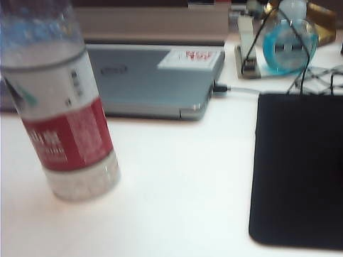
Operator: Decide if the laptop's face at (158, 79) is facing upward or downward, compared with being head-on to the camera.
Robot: upward
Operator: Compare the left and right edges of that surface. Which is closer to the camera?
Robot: the right edge
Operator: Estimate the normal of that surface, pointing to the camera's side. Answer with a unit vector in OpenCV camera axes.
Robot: x=-0.12, y=-0.86, z=-0.50
